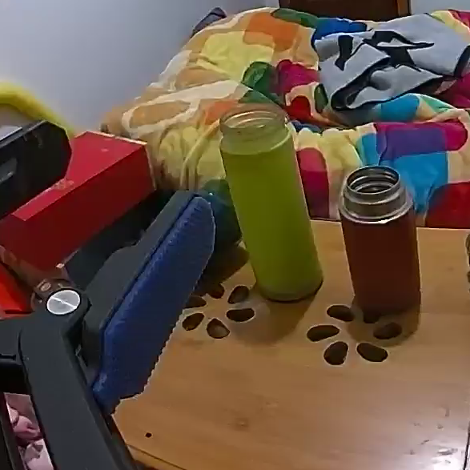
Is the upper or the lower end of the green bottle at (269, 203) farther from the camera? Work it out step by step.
Ends: lower (294, 300); upper (248, 105)
Axis, upper to lower (right, down, forward): (0.22, 0.81, 0.55)
Result: The lower end
